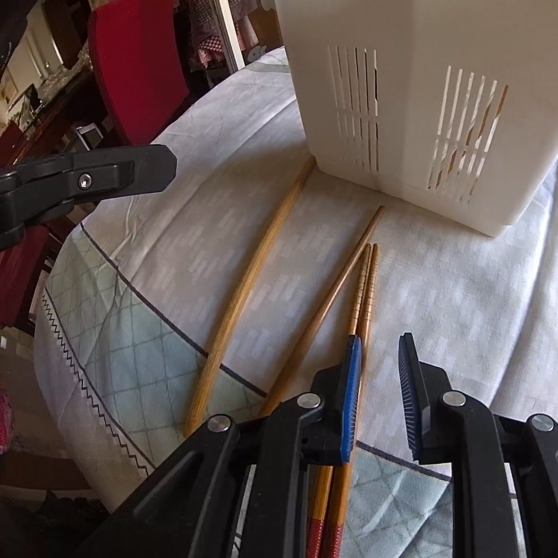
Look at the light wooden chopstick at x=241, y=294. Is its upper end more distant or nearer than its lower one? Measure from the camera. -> more distant
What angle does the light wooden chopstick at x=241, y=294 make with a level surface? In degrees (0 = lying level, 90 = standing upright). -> 0°
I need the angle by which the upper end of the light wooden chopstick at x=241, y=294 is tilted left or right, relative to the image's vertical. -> right by 24°
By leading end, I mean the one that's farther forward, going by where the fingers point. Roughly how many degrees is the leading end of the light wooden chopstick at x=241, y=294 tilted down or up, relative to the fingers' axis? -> up by 51°
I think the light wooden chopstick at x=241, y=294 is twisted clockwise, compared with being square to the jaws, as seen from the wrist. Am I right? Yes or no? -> yes
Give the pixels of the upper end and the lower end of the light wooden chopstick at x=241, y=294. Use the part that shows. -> x=315, y=158 and x=188, y=437
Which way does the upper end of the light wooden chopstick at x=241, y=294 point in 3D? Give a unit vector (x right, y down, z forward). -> x=0.41, y=-0.87, z=0.27
